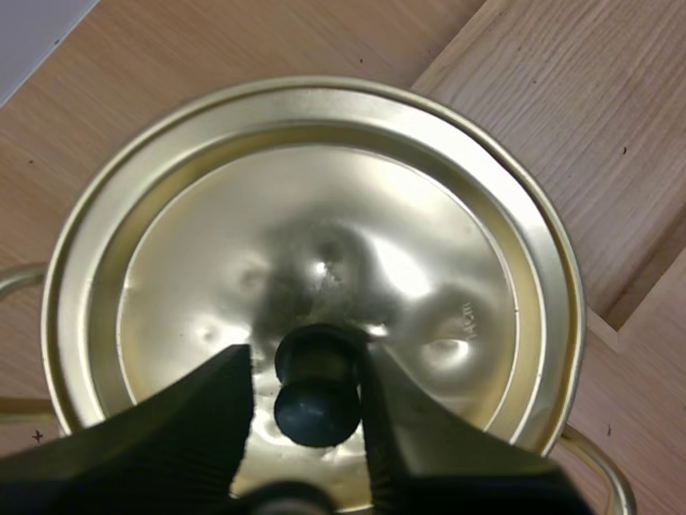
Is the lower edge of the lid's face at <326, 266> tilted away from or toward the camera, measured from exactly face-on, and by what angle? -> 10° away from the camera
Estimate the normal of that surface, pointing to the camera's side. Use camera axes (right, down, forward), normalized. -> x=0.03, y=0.16, z=-0.99
